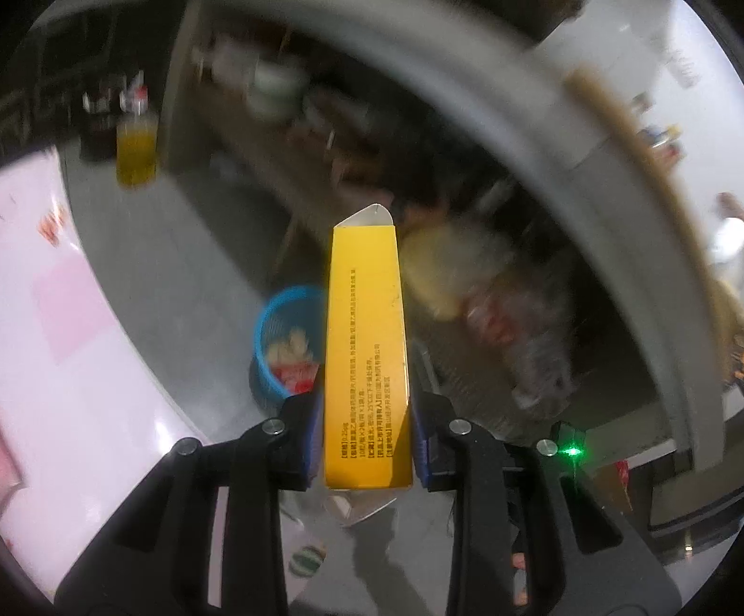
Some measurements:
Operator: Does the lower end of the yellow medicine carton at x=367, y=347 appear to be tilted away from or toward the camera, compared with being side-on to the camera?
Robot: Toward
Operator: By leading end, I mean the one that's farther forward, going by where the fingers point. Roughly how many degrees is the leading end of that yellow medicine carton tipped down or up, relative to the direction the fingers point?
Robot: Up by 42°
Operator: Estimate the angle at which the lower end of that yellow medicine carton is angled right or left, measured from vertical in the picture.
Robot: Right by 1°
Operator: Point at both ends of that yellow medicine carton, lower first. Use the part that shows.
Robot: x=369, y=489 and x=365, y=204
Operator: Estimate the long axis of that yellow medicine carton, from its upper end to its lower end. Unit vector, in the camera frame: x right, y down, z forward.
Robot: x=0.02, y=0.85, z=-0.53
